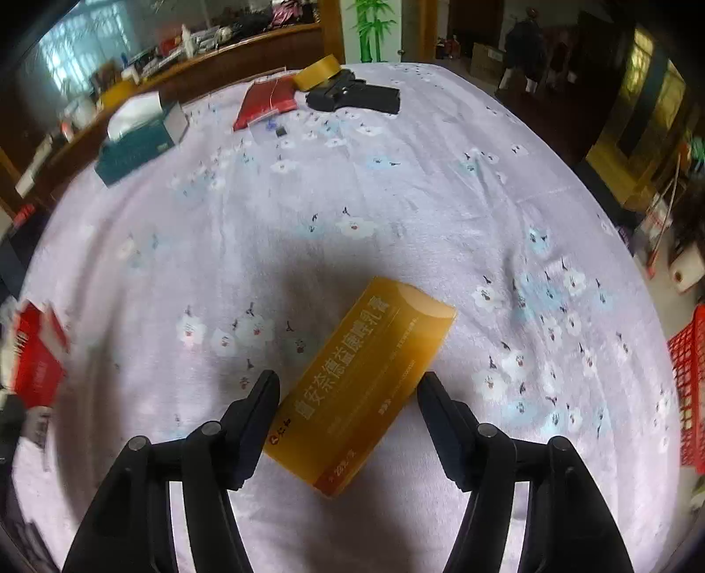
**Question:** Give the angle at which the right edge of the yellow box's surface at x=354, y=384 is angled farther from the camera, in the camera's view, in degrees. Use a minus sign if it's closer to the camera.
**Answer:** -5

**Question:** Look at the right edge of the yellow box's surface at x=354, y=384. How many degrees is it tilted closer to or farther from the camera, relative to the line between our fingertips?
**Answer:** closer by 7 degrees

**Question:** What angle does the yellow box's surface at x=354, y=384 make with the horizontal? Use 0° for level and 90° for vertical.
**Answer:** 2 degrees

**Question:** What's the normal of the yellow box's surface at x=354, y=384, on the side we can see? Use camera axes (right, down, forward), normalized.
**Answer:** x=-0.09, y=-0.48, z=-0.87

